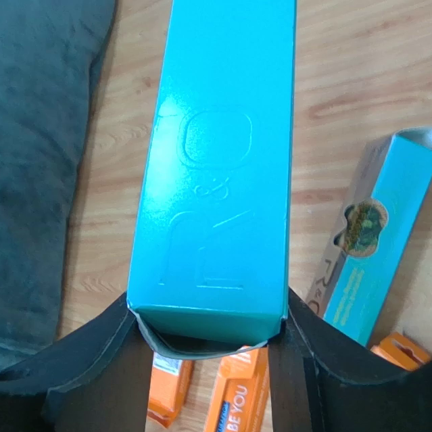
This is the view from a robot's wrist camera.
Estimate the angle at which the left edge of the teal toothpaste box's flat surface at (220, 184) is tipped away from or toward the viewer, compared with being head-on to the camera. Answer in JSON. {"direction": "away", "degrees": 7}
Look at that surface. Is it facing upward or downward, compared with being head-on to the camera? Up.
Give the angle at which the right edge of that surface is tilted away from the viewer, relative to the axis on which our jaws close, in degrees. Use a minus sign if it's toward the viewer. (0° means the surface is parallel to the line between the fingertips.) -7
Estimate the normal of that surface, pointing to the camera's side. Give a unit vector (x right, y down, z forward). [-0.11, -0.36, -0.93]
